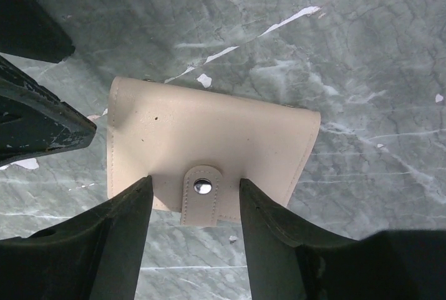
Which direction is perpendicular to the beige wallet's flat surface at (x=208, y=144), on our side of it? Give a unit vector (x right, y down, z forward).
(0.02, 0.42, -0.91)
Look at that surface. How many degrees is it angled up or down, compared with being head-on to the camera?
down by 24°
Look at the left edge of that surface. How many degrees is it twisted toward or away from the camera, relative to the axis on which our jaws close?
away from the camera by 2°
